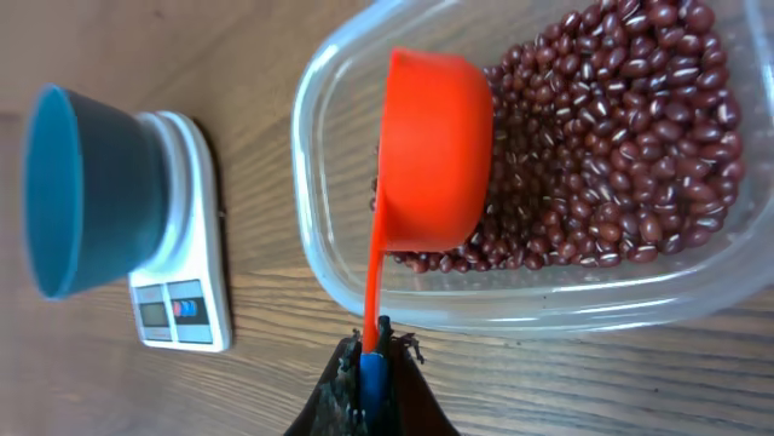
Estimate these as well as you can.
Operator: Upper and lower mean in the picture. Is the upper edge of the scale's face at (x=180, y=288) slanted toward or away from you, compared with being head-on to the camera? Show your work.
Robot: Normal (right, down, forward): (-0.57, 0.12, -0.81)
Result: toward
